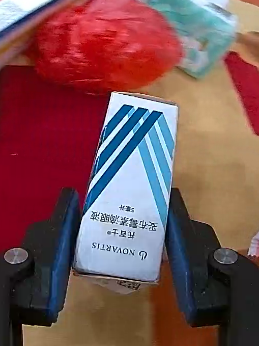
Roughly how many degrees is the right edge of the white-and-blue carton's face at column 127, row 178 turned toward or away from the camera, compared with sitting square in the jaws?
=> 3° away from the camera.
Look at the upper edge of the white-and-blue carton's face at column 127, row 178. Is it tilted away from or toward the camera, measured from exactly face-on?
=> Away from the camera.
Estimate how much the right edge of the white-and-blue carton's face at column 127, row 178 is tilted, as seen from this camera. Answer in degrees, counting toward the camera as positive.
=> -6
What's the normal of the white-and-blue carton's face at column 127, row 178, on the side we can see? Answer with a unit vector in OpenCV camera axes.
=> (0.10, -0.36, -0.93)
